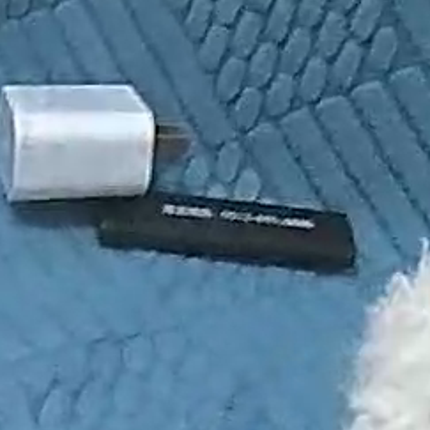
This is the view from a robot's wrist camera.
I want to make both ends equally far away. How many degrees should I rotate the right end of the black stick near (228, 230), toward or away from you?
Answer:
Turn it 15 deg toward me.
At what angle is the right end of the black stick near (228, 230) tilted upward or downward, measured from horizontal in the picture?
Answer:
6 deg down.
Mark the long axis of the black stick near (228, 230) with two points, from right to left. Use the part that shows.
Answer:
(359, 244) and (97, 218)
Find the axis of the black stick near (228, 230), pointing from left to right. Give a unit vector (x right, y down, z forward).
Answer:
[0.97, 0.11, 0.24]
